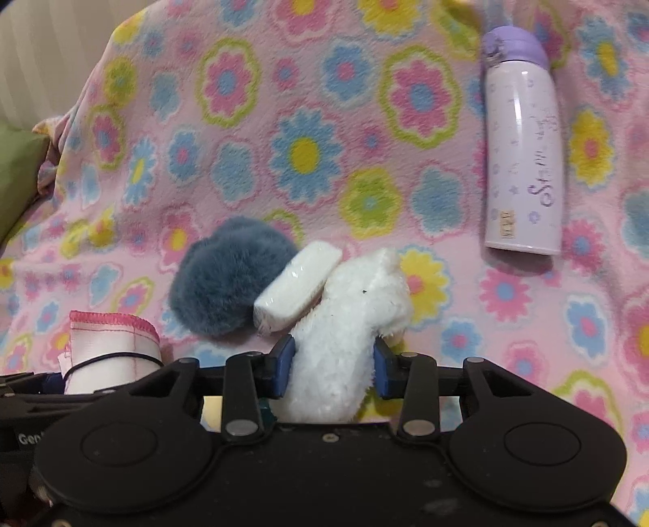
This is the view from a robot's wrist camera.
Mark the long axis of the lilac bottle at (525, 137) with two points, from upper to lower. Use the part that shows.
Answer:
(509, 24) and (522, 252)
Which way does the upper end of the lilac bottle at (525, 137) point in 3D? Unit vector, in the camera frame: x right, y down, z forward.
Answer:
x=0.09, y=-0.99, z=-0.10
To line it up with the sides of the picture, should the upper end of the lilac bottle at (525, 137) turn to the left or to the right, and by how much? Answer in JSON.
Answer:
{"turn": "right", "degrees": 3}
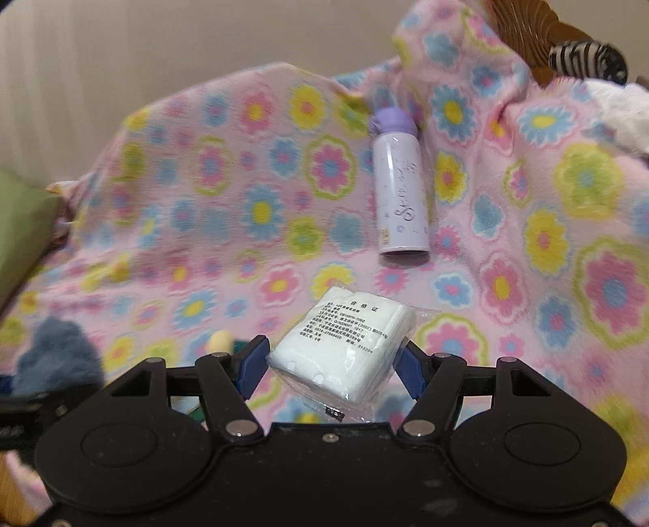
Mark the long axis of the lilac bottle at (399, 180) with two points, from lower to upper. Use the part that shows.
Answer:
(402, 254) and (393, 107)
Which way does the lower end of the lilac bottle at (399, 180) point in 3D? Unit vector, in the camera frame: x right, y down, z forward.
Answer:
x=-0.02, y=0.99, z=-0.13
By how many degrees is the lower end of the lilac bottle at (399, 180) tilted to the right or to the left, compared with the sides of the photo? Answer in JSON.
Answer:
{"direction": "right", "degrees": 3}
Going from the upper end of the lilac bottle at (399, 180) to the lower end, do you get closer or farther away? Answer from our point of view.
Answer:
closer
